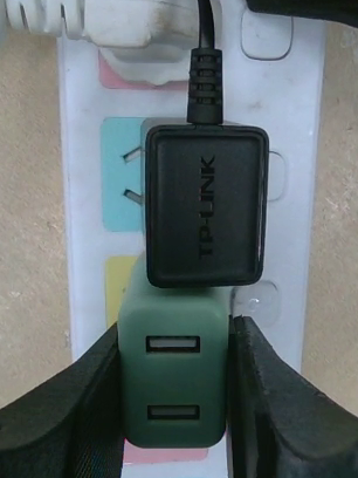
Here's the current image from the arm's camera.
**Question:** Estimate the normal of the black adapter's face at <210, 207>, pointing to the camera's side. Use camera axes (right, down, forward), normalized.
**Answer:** x=0.06, y=0.21, z=-0.98

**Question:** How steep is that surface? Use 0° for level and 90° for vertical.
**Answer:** 2 degrees

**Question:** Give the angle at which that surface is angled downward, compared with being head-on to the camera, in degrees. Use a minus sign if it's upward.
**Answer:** 9

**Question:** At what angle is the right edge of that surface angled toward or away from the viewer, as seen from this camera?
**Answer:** away from the viewer by 7 degrees

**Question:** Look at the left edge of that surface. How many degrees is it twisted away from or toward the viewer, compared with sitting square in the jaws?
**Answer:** toward the viewer by 6 degrees

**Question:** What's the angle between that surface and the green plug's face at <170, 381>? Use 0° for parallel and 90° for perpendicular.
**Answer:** 4 degrees

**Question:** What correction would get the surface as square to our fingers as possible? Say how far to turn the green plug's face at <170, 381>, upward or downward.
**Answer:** turn it downward by 35 degrees

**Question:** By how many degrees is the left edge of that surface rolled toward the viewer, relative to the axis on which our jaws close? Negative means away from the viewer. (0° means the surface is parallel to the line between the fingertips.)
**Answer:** 3

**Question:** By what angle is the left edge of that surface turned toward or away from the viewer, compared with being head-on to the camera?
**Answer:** away from the viewer by 1 degree

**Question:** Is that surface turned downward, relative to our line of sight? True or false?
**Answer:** true

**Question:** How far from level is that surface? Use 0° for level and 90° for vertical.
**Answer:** 4 degrees

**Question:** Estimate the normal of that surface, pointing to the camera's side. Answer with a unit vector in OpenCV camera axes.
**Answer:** x=0.00, y=0.23, z=-0.97

